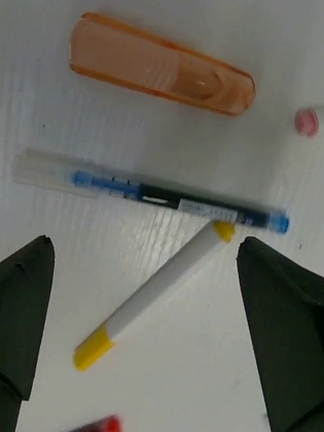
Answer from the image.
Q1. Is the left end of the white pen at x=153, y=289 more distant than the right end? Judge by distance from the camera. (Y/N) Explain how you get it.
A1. Ends: left x=73, y=365; right x=228, y=219
Axis, right to left (right, down, forward): (-0.68, 0.68, 0.26)
Result: Y

